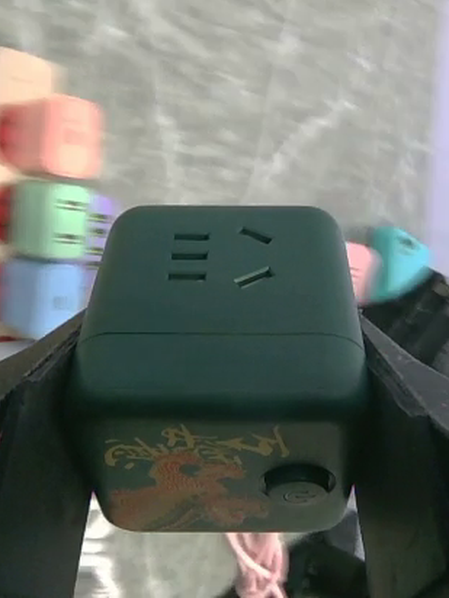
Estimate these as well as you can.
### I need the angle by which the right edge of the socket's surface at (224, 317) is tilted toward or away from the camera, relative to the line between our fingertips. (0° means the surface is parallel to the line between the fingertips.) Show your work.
Normal (right, down, forward): (-0.02, -0.69, -0.73)
Line between the fingertips: (1.00, 0.01, -0.06)
Result: away from the camera by 1 degree

